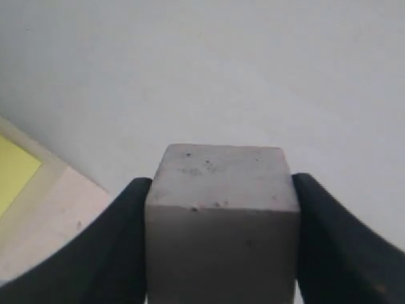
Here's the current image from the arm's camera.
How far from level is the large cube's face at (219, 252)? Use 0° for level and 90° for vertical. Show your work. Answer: Normal (right, down, forward): (-0.06, 0.32, -0.95)
Up: (-0.19, -0.35, -0.92)
Result: 40°
